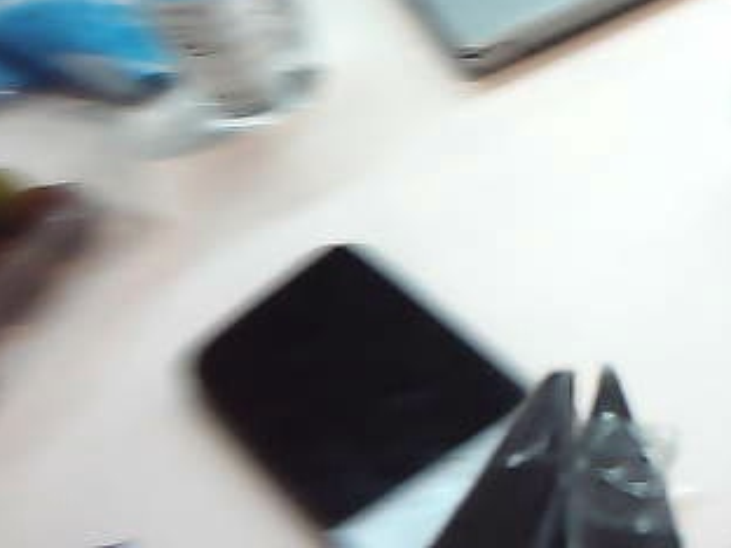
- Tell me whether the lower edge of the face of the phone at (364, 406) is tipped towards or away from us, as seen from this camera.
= Towards.
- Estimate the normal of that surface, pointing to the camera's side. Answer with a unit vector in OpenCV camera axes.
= x=-0.28, y=-0.61, z=-0.74
